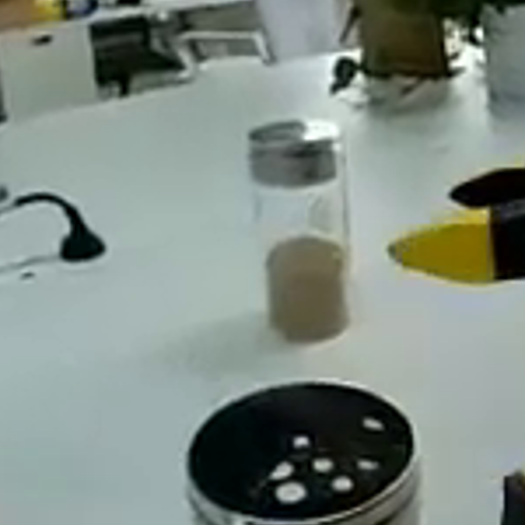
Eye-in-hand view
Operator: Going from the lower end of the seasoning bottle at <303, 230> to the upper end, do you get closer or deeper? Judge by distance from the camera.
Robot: Closer
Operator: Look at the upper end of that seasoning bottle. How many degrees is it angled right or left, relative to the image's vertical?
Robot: 5 degrees left
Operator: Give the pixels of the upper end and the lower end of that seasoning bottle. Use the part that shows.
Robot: <292, 120> and <313, 341>
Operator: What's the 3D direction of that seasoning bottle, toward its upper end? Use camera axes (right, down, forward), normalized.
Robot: [-0.11, -0.92, -0.38]
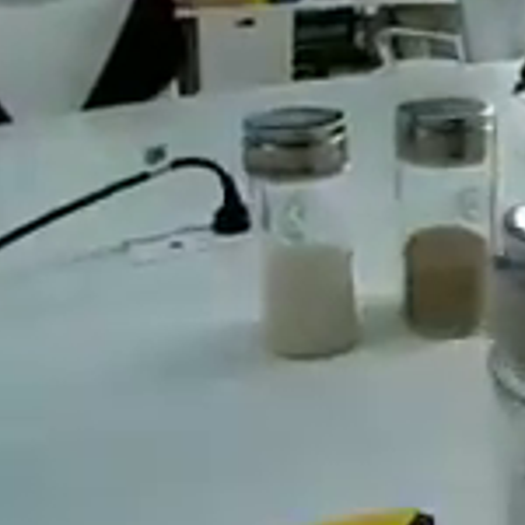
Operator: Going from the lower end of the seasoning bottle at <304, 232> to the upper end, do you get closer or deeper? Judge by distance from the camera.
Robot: Closer
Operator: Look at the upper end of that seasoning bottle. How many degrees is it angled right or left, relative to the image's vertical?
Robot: 5 degrees left
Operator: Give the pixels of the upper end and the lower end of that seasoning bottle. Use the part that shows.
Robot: <296, 106> and <318, 357>
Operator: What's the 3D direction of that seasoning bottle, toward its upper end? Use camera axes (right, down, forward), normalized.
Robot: [-0.11, -0.92, -0.37]
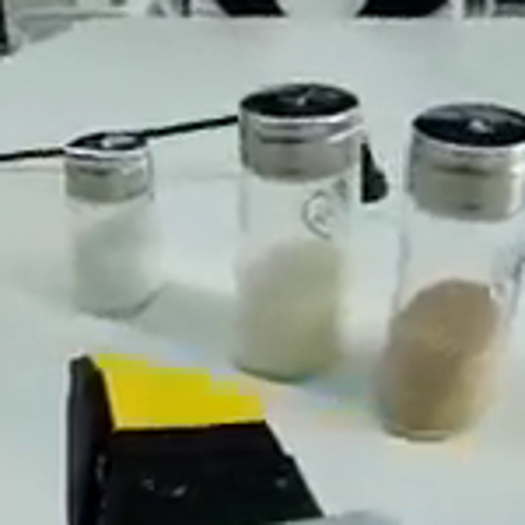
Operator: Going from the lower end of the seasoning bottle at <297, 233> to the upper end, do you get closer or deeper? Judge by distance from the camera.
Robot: Closer
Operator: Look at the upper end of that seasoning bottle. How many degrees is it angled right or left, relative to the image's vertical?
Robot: 4 degrees right
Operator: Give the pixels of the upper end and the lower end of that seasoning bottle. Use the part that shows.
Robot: <301, 86> and <282, 379>
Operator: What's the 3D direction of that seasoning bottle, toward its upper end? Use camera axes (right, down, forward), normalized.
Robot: [0.02, -0.89, -0.46]
